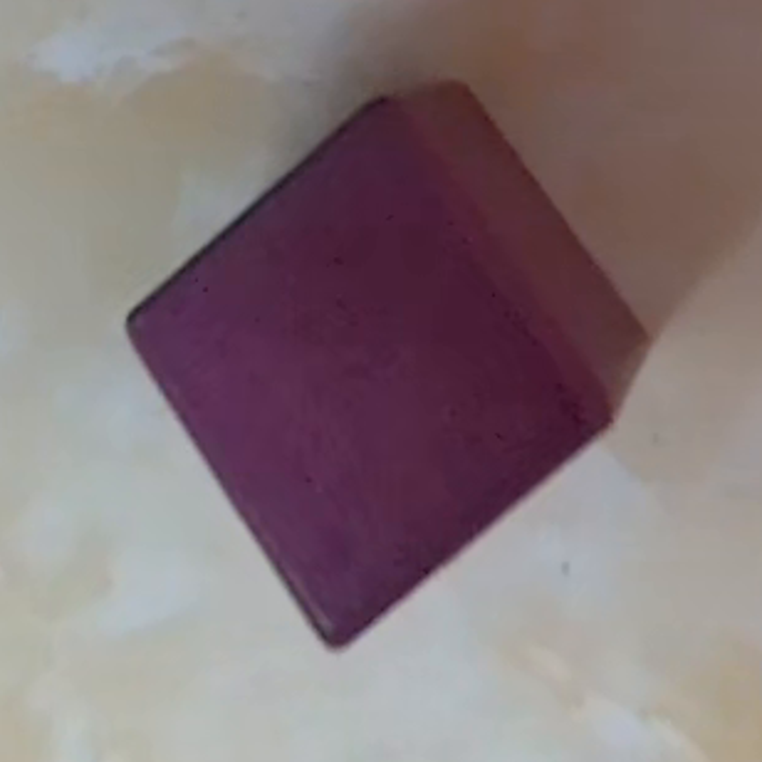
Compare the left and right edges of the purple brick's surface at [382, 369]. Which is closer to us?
right
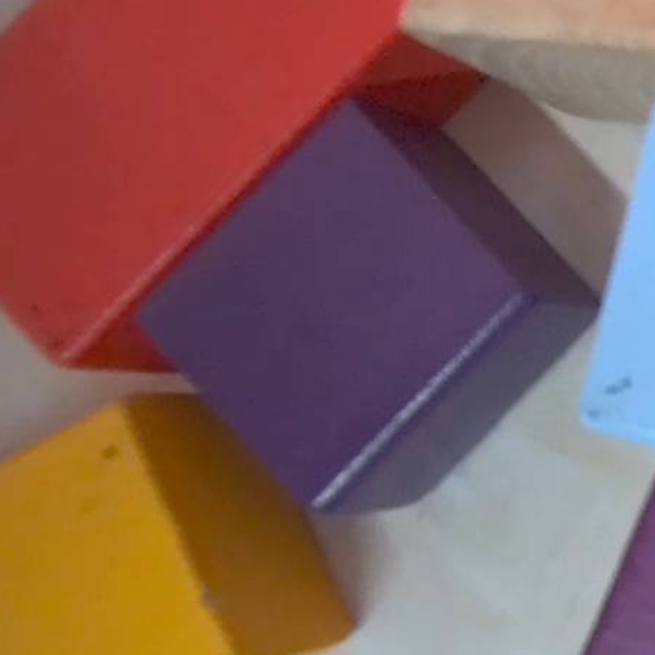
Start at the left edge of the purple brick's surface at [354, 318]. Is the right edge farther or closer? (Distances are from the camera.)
closer
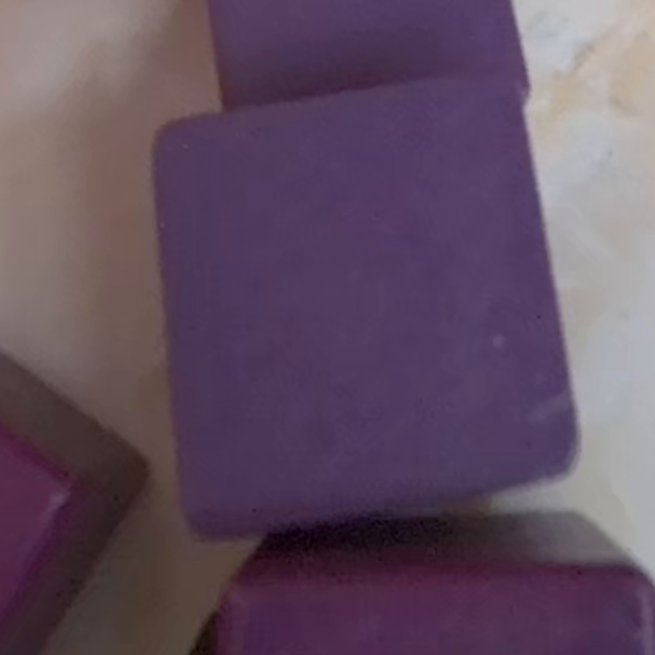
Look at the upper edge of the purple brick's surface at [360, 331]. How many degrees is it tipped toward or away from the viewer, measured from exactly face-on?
6 deg away
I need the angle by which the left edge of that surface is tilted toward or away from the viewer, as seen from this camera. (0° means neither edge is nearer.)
3 deg away
